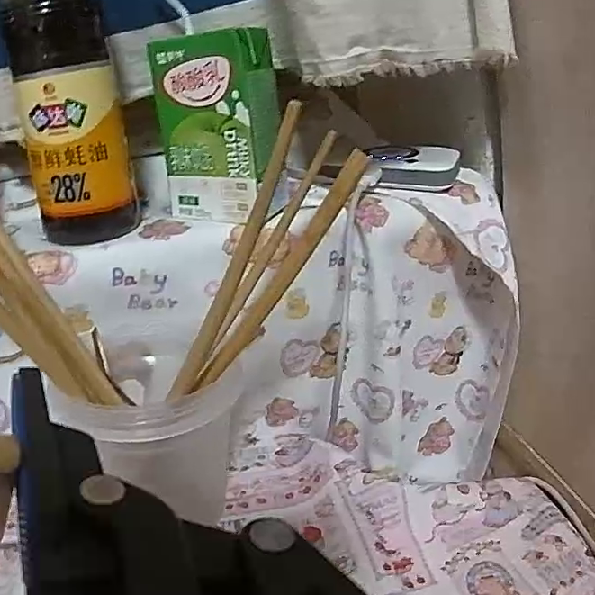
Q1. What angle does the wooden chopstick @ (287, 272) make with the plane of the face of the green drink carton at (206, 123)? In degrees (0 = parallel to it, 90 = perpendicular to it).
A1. 14 degrees

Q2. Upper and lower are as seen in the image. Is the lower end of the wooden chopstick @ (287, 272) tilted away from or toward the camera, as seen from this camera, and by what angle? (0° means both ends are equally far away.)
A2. away by 19 degrees

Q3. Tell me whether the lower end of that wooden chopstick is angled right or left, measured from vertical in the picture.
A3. left

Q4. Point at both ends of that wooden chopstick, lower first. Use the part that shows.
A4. (201, 386) and (363, 152)

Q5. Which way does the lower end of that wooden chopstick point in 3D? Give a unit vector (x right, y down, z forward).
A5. (-0.58, 0.75, 0.32)

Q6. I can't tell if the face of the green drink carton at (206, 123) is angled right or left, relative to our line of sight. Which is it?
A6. left

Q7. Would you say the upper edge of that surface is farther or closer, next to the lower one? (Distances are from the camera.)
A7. closer

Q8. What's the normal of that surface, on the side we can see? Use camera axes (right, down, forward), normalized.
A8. (-0.43, 0.36, -0.83)

